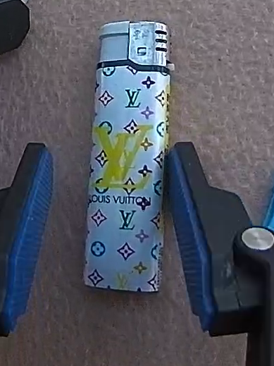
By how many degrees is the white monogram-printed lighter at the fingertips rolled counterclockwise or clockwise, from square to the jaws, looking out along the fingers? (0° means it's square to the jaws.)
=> clockwise by 3 degrees
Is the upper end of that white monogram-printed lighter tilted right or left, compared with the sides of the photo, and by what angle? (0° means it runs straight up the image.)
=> right by 2 degrees
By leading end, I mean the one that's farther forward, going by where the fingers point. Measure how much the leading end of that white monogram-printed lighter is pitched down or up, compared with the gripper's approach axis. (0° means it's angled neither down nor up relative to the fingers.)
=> up by 57 degrees
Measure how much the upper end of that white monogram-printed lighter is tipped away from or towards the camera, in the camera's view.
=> away from the camera by 4 degrees
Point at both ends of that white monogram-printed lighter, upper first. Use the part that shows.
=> (130, 21) and (120, 291)
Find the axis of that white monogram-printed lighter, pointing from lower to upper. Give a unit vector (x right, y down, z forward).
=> [0.03, -1.00, 0.00]
